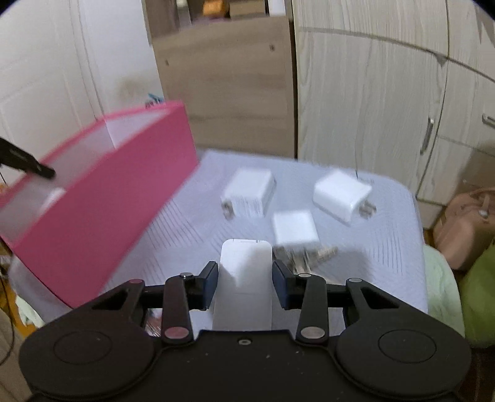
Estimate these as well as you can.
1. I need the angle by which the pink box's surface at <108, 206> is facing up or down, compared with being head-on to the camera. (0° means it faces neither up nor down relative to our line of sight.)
9 degrees down
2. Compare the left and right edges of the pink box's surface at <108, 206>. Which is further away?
The right edge
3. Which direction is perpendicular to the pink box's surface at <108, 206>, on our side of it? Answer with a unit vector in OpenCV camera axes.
[0.94, 0.13, -0.31]
